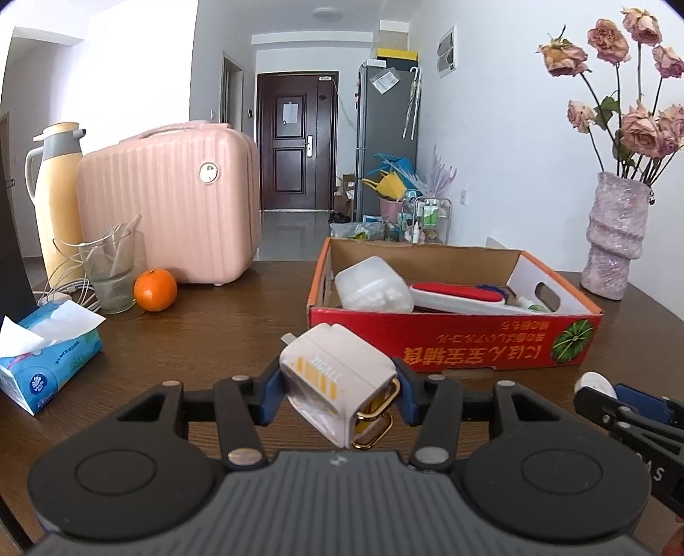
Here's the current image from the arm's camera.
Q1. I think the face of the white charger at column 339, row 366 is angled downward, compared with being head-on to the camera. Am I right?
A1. no

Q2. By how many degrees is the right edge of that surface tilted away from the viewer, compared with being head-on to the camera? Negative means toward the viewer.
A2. -1

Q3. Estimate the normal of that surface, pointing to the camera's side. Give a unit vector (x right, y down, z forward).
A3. x=-0.01, y=-0.74, z=-0.67

